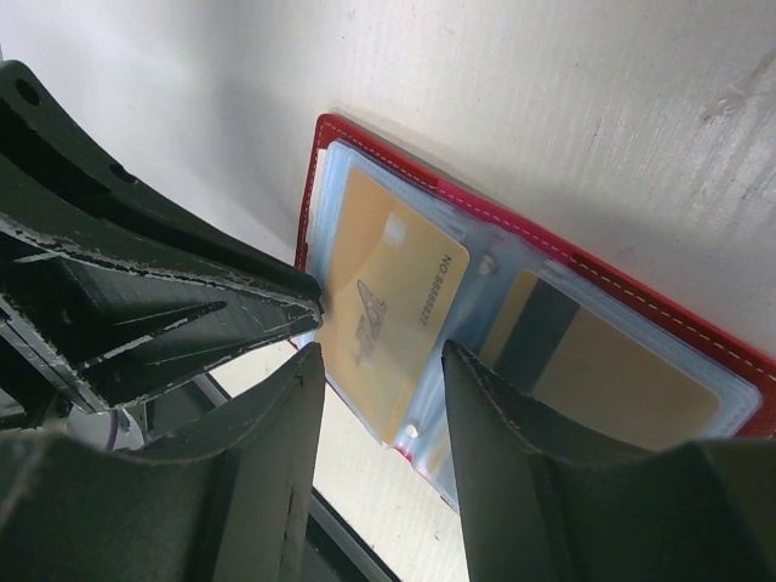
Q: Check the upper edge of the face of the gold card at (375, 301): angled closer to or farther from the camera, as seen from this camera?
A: closer
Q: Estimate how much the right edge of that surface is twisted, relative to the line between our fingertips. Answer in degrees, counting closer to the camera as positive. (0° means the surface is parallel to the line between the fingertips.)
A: 44
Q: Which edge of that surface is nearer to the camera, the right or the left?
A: right
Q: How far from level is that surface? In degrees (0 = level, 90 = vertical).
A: 2°
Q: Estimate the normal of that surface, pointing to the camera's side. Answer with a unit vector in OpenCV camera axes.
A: [-0.70, 0.23, -0.68]
